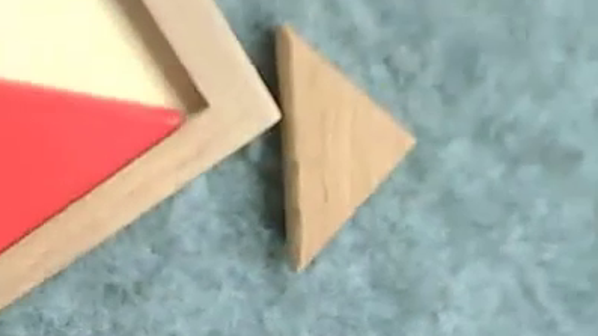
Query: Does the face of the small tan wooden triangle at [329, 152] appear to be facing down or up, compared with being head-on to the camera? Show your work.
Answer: Normal (right, down, forward): [0.26, 0.21, -0.94]
Result: down
